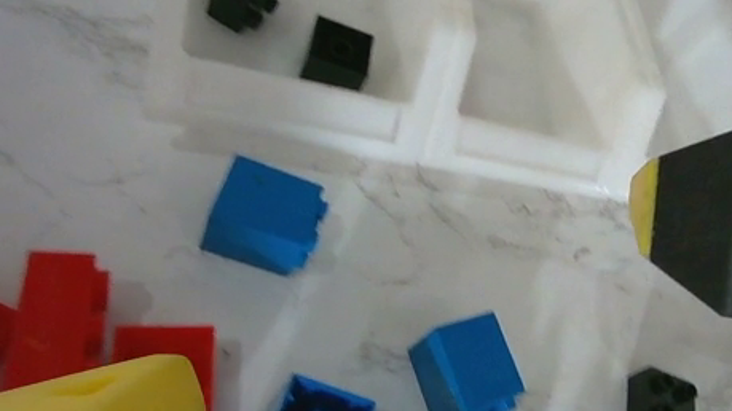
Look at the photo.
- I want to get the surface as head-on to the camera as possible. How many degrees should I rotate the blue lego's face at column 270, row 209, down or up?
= turn it down by 27°
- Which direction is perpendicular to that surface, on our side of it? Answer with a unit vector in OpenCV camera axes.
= x=0.30, y=-0.46, z=-0.84
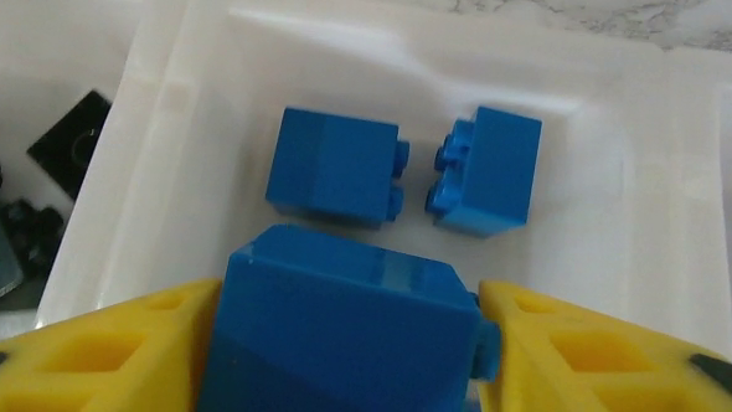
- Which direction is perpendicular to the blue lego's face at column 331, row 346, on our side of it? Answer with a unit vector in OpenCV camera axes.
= x=-0.02, y=0.12, z=-0.99
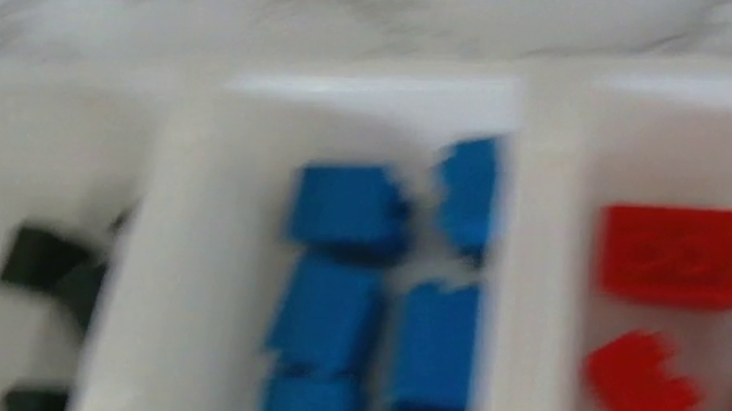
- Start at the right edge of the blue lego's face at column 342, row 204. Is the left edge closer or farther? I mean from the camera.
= farther
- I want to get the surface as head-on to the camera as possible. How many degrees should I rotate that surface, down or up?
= turn it down by 25°
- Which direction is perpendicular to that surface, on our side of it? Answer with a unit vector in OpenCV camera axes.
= x=-0.27, y=-0.40, z=-0.88
